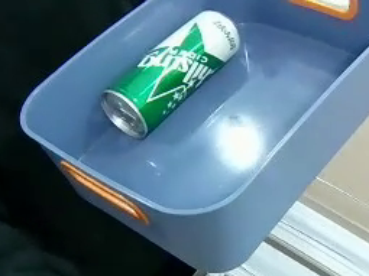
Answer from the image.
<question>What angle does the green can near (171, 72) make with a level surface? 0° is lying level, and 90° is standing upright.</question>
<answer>0°</answer>
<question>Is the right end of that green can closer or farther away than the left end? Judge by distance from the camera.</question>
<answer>farther away</answer>
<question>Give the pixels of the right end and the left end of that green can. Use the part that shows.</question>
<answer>(230, 20) and (116, 127)</answer>
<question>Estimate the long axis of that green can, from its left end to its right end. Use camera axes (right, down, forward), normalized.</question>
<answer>[0.62, -0.68, 0.40]</answer>
